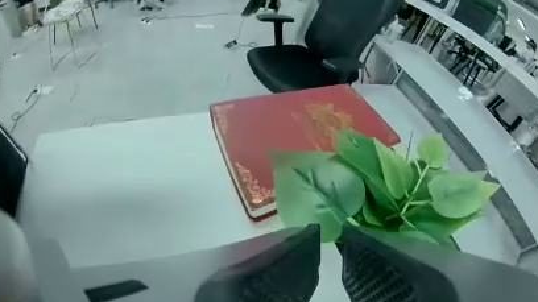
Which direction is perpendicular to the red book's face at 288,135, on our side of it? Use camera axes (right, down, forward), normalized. x=0.11, y=-0.57, z=-0.82
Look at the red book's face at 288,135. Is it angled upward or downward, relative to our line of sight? Up
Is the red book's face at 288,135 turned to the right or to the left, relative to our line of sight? Right
